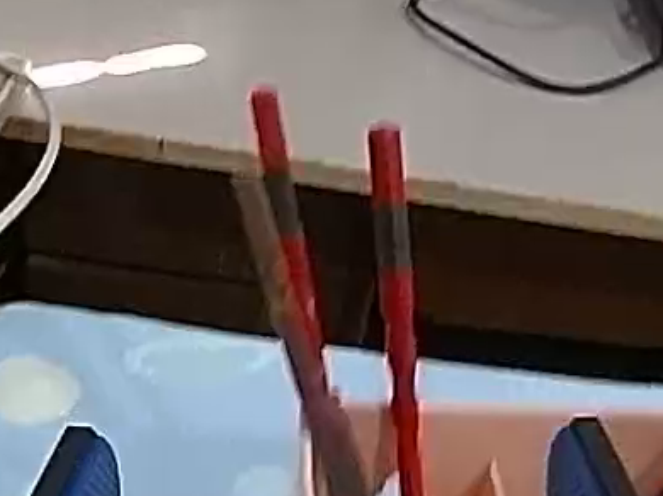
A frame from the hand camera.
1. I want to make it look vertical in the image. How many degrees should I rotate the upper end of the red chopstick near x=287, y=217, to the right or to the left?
turn it right by 13 deg
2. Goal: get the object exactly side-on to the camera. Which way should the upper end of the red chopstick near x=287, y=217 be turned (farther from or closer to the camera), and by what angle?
turn it farther from the camera by 6 deg
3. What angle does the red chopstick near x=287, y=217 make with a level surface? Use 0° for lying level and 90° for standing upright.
55 deg
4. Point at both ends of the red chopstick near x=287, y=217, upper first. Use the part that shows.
x=259, y=87 and x=316, y=346
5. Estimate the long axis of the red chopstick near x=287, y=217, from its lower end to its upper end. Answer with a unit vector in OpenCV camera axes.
[-0.21, -0.97, -0.13]
